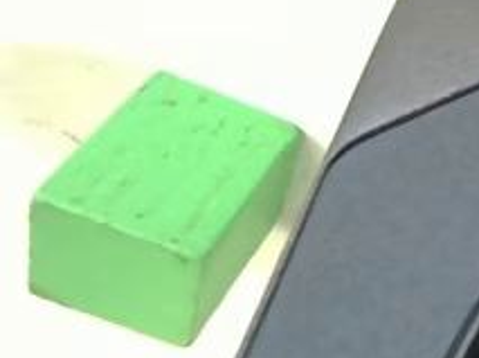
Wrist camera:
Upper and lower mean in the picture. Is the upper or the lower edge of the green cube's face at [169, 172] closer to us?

lower

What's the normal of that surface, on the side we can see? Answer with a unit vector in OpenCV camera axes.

(0.07, -0.55, -0.83)

